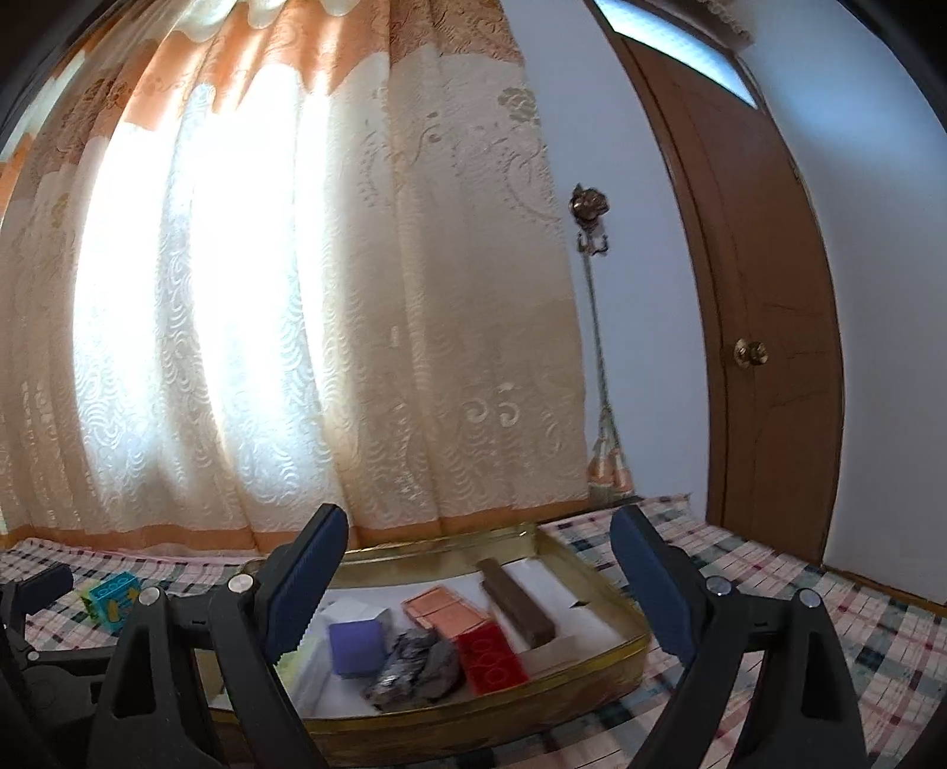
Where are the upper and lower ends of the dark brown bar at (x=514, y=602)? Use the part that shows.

(x=483, y=559) and (x=546, y=643)

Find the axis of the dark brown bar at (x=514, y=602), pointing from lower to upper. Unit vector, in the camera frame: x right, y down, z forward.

[-0.32, -0.08, 0.94]

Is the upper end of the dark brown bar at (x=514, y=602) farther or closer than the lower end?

Farther.

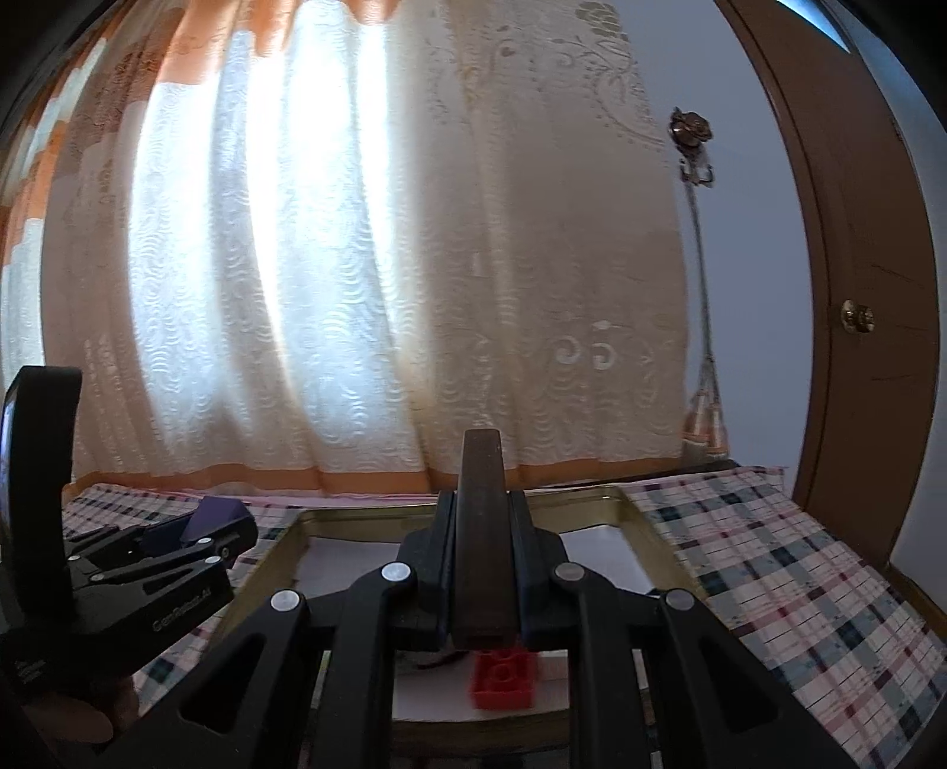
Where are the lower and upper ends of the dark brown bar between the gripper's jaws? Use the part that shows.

(x=484, y=650) and (x=481, y=429)

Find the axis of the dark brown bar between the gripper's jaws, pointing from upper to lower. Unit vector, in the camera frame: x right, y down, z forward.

[-0.01, 0.38, -0.92]

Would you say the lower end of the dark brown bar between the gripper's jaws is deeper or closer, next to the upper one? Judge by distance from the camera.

Closer.

